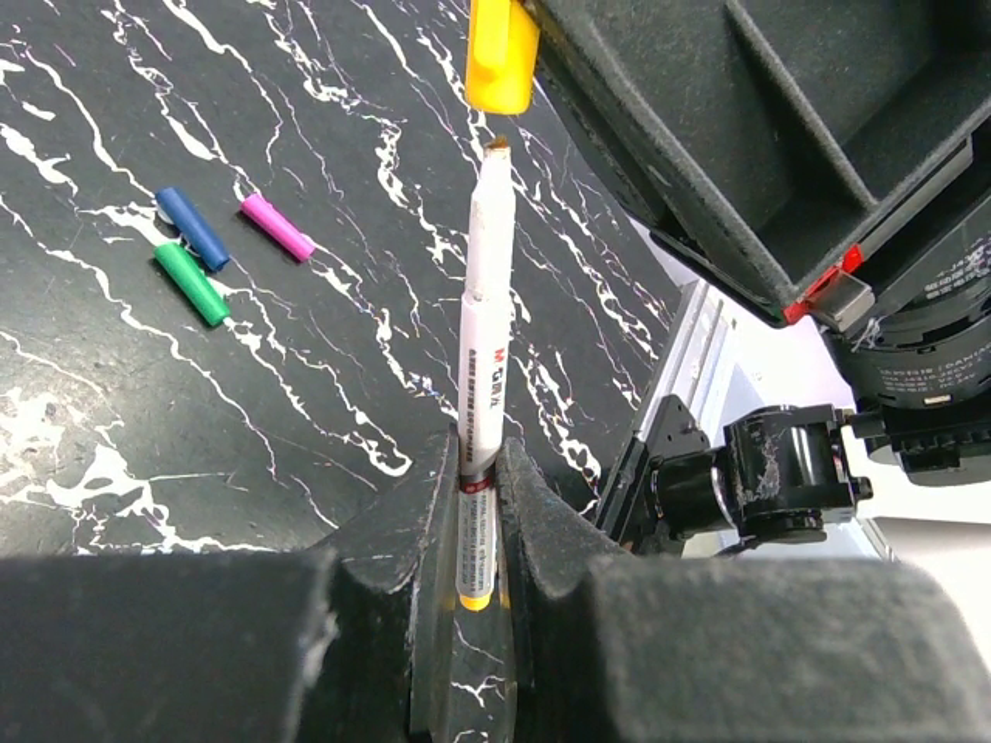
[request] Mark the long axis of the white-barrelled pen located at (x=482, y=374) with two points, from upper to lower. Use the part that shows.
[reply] (x=494, y=138) and (x=471, y=610)
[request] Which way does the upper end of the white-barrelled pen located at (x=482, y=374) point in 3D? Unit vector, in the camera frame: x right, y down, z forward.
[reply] (0.05, -0.82, -0.57)
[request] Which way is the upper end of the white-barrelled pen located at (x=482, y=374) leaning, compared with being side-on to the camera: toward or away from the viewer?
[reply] toward the viewer
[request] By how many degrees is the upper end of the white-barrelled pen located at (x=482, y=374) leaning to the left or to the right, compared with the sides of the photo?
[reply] 3 degrees to the right
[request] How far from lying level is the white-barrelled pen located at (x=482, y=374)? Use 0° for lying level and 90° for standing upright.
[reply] 42 degrees
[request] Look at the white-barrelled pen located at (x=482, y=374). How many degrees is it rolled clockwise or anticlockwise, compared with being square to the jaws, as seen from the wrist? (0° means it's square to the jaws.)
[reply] 3 degrees clockwise
